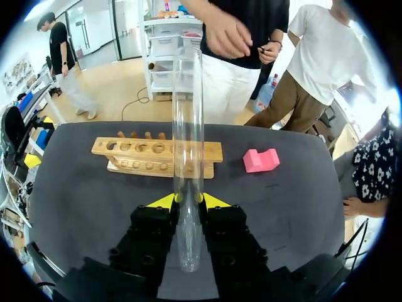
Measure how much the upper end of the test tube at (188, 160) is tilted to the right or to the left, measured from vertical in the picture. 0 degrees
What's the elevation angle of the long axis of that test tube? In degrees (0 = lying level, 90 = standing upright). 34 degrees
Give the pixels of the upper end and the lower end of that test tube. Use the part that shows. (189, 47) and (190, 272)
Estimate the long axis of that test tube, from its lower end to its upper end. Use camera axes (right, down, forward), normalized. x=0.00, y=-1.00, z=-0.06
